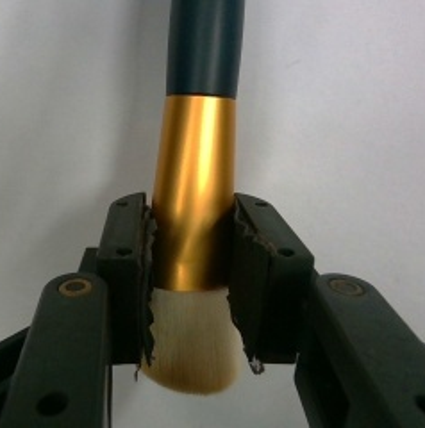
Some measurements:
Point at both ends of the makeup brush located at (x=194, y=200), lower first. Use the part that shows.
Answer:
(x=187, y=392) and (x=200, y=0)
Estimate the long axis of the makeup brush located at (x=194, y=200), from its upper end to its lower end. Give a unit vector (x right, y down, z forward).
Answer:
[-0.04, 1.00, 0.09]
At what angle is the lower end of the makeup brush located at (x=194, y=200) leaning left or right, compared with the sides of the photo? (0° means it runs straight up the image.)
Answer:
Left by 2°
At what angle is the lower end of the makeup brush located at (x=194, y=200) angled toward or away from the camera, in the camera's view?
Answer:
Away by 4°
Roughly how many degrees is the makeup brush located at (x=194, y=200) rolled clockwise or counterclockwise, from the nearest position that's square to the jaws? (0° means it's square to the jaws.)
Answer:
Clockwise by 1°
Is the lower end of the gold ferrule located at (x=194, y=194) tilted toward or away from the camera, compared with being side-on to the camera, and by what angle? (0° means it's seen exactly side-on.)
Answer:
Away by 1°
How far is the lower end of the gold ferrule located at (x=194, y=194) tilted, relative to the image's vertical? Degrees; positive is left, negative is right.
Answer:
3
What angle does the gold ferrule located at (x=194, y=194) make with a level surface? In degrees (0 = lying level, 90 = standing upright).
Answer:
10°
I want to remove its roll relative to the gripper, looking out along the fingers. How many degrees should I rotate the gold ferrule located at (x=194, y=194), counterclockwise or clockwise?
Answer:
Turn it counterclockwise by 2°
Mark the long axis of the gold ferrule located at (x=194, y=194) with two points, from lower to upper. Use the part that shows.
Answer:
(x=190, y=291) and (x=199, y=95)
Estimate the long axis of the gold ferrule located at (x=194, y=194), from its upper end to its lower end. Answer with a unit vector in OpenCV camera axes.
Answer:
[-0.05, 1.00, 0.07]
